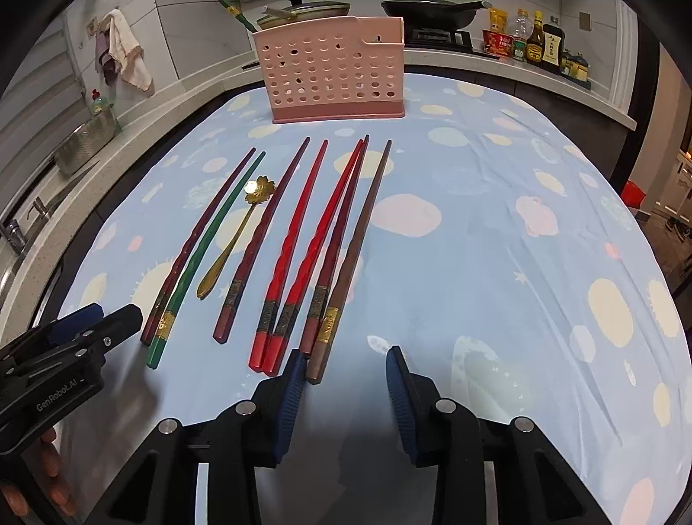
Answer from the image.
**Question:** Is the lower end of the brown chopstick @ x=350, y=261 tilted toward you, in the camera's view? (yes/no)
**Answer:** yes

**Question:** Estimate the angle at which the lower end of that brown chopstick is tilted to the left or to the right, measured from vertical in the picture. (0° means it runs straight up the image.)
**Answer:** 18 deg to the left

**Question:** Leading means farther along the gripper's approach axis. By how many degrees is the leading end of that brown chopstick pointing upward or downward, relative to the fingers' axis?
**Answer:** 43 deg upward

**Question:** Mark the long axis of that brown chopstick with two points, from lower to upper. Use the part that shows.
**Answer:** x=311, y=383 and x=390, y=140

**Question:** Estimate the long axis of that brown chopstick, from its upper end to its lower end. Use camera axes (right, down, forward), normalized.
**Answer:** (-0.25, 0.76, -0.60)

